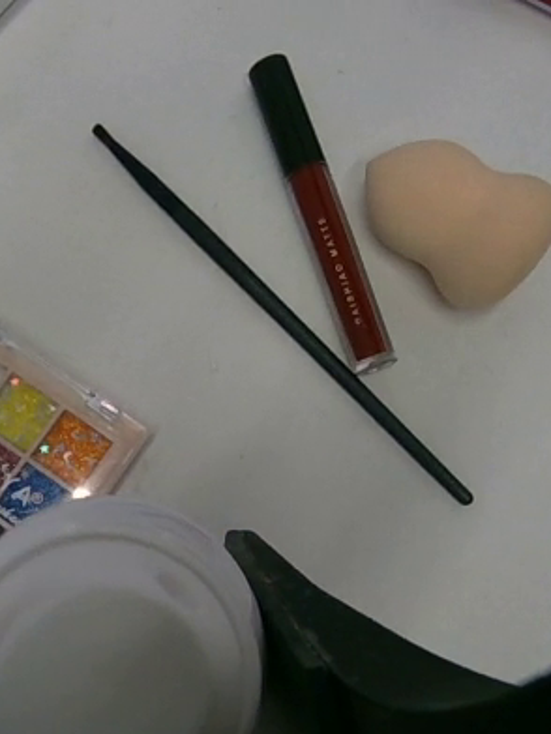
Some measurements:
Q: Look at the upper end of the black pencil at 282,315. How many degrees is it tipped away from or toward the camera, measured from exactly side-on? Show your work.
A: Ends: upper 93,127; lower 469,504
Axis, lower to upper (right, down, forward): x=-0.70, y=-0.71, z=0.04
Result: away by 6 degrees
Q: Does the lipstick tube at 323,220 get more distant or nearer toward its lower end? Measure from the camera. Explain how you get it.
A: Ends: lower 378,370; upper 264,58
Axis, upper to lower (right, down, forward): x=0.33, y=0.93, z=-0.16
Result: nearer
